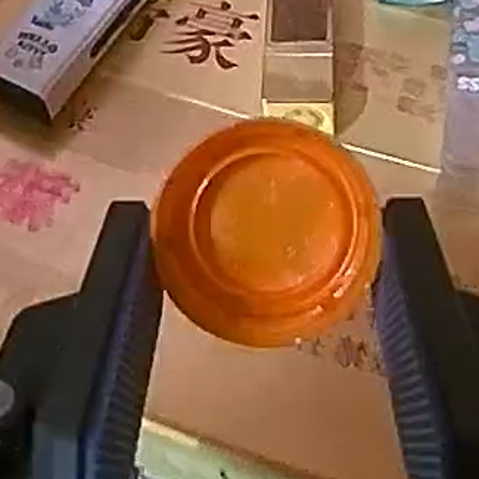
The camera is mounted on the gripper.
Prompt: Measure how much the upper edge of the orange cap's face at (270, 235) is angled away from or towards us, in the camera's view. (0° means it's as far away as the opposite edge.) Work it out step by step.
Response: Normal (right, down, forward): (-0.02, -0.21, -0.98)
Result: away by 13 deg

